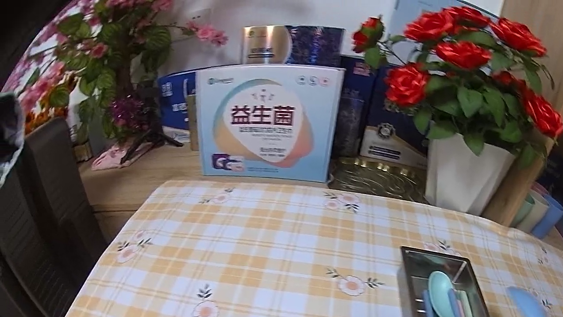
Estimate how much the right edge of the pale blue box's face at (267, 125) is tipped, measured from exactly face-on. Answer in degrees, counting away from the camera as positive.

-15

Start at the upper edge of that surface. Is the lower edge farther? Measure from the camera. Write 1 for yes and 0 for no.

1

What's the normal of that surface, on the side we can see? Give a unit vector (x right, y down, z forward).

x=-0.20, y=0.38, z=-0.90

